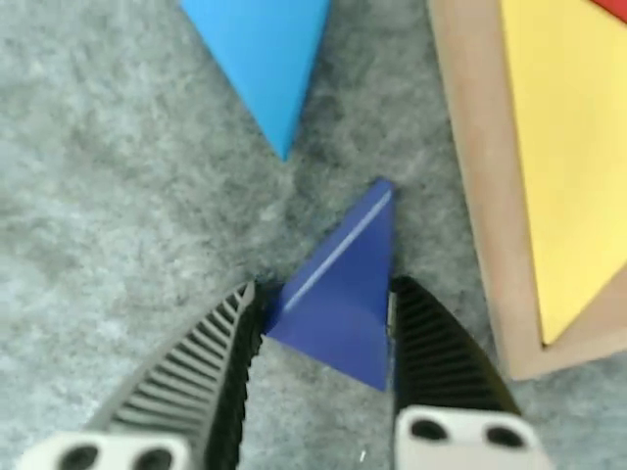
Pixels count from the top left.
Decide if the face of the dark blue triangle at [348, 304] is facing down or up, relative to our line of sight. Down
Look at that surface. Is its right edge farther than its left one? Yes
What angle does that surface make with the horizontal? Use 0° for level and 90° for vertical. 2°
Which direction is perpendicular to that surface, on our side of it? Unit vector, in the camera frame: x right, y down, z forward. [0.08, 0.48, -0.87]
